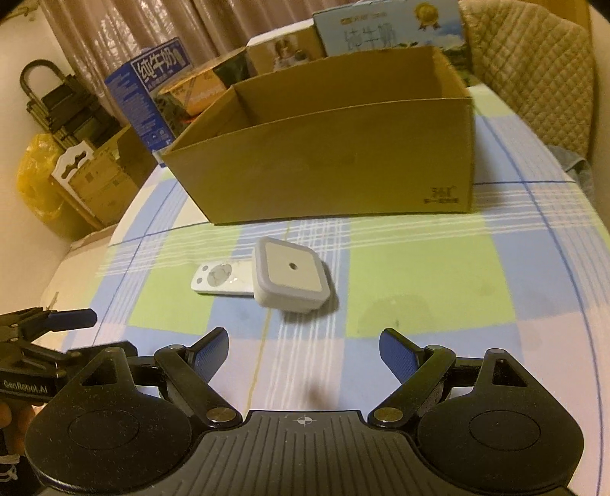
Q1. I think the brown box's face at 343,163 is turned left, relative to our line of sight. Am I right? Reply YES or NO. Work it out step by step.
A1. Normal (right, down, forward): [-0.24, 0.80, -0.56]
Result: YES

